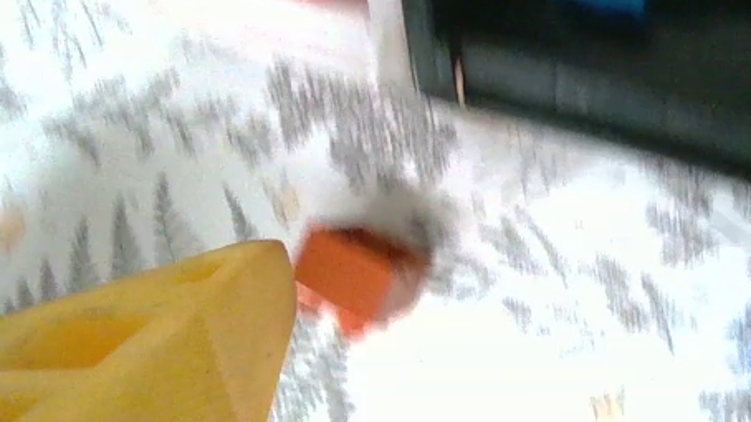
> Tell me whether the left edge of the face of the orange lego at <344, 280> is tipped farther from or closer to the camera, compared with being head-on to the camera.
farther
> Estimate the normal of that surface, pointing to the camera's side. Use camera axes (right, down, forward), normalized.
x=-0.45, y=-0.02, z=-0.89
